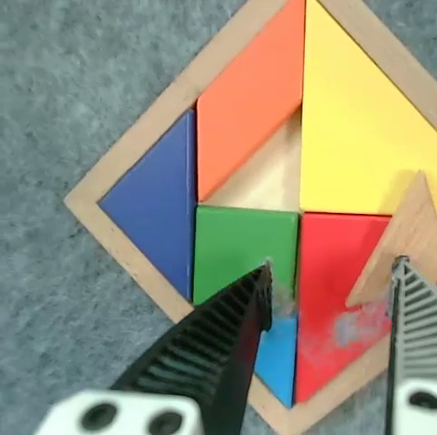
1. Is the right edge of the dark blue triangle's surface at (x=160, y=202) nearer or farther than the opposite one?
Nearer.
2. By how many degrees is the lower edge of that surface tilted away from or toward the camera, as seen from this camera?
Away by 7°.
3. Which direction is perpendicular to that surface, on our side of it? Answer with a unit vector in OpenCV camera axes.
[-0.32, 0.14, -0.94]
